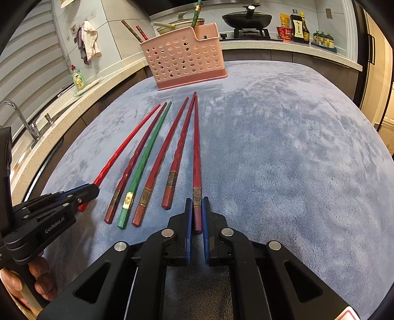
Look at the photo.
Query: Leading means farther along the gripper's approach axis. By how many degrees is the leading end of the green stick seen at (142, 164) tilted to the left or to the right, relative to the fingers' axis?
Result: 5 deg right
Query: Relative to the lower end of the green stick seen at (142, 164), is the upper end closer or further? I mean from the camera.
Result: further
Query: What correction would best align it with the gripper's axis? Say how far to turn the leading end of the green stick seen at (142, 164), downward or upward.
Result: turn it 34 deg down
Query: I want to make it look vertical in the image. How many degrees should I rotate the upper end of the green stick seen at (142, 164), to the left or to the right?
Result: turn it 22 deg left
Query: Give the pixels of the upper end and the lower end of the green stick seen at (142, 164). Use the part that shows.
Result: (171, 101) and (120, 228)
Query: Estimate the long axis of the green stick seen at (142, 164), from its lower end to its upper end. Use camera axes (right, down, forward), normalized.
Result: (0.08, -0.73, 0.68)
